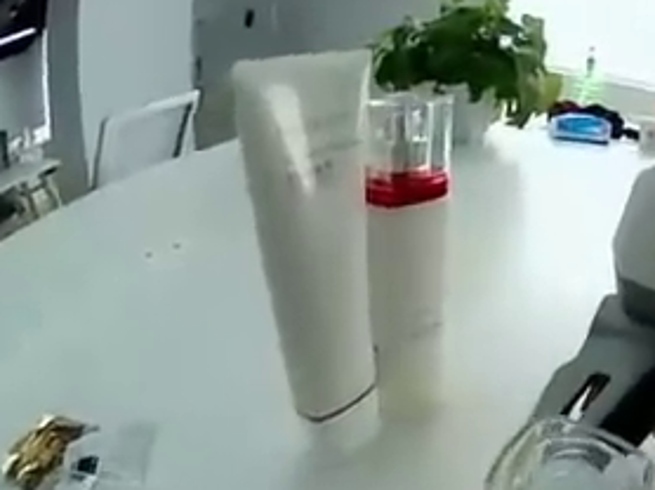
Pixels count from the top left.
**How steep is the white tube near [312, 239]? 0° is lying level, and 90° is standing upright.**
86°

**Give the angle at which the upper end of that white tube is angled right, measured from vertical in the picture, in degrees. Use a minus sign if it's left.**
-8

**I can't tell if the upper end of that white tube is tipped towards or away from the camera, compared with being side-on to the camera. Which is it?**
Towards

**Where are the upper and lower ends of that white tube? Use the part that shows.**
[295, 52] and [348, 426]

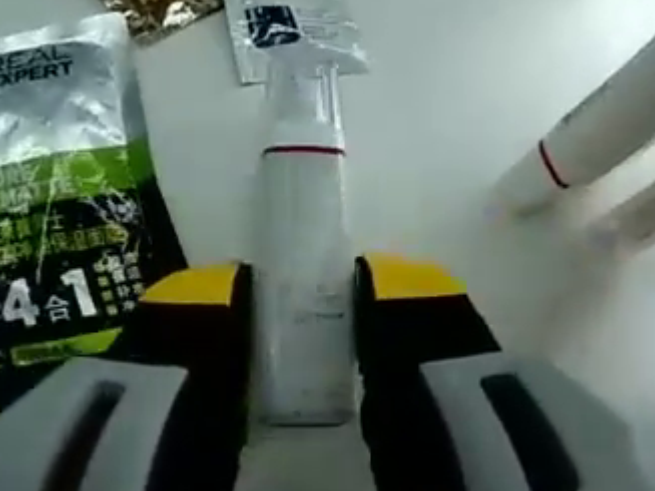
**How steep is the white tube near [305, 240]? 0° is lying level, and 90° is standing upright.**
3°

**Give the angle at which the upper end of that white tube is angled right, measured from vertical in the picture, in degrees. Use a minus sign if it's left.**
0

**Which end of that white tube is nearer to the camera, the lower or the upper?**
Lower

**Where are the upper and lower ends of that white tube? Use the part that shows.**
[304, 52] and [306, 424]

